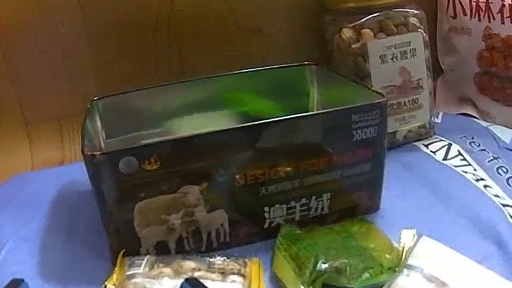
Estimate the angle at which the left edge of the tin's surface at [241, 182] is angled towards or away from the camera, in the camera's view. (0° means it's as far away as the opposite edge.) 19 deg towards.
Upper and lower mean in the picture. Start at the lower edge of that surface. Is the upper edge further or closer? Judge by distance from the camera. Closer.
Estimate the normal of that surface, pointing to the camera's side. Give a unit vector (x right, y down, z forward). (0.33, 0.35, -0.87)
